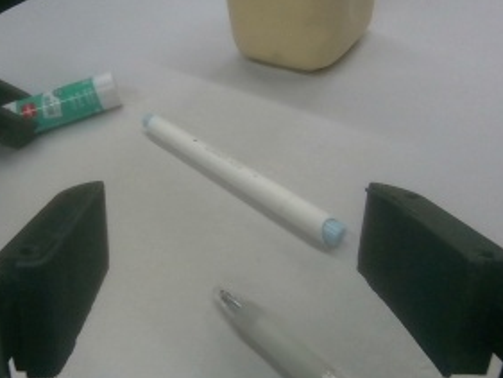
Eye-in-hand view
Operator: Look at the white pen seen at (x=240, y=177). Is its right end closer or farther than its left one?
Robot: Closer
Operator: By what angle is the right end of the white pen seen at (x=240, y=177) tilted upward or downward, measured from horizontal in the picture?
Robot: Down by 31°
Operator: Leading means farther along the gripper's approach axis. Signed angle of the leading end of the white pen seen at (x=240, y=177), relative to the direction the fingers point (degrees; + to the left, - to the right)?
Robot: 43
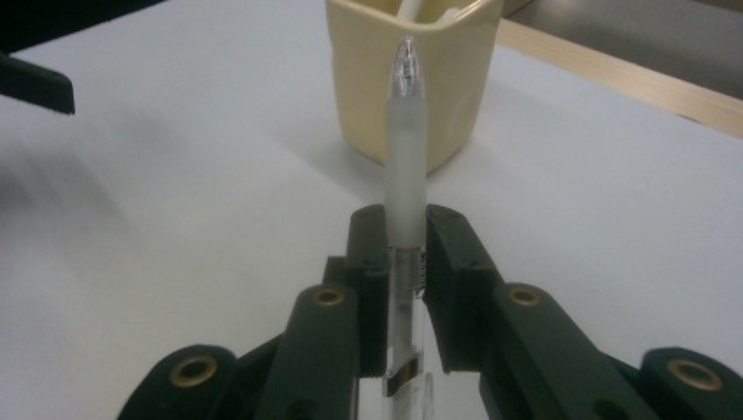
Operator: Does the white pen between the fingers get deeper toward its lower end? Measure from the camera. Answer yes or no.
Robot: Yes
